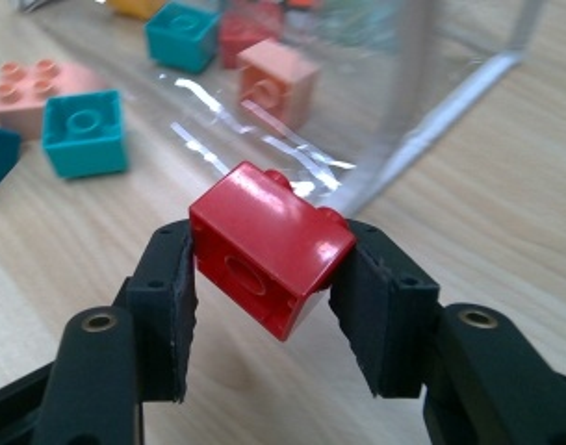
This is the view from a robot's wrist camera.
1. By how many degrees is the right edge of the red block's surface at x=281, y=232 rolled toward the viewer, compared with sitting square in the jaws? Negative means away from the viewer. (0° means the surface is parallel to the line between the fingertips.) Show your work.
Normal (right, down, forward): [0.10, -0.49, -0.86]
Line between the fingertips: [0.99, 0.01, 0.13]
Result: 1
